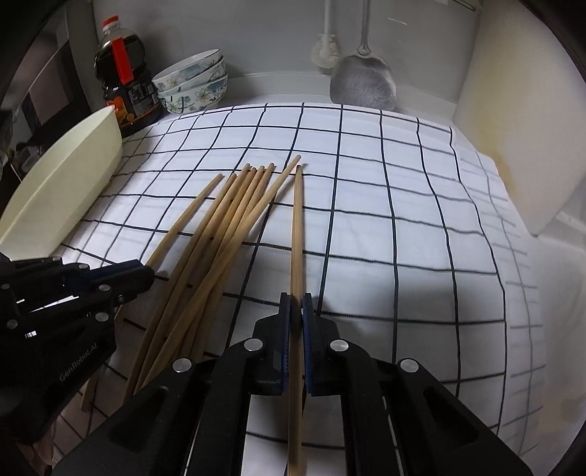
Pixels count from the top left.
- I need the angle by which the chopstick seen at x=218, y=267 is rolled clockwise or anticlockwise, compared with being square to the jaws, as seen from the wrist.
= 33° clockwise
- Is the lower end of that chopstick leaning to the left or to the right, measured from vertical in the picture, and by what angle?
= 33° left
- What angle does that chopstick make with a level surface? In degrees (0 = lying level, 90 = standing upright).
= 2°
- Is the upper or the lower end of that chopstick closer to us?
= Lower
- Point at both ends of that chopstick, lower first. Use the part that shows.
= x=150, y=384 and x=299, y=155
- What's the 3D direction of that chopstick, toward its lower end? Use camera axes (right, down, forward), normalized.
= (-0.40, 0.74, -0.54)
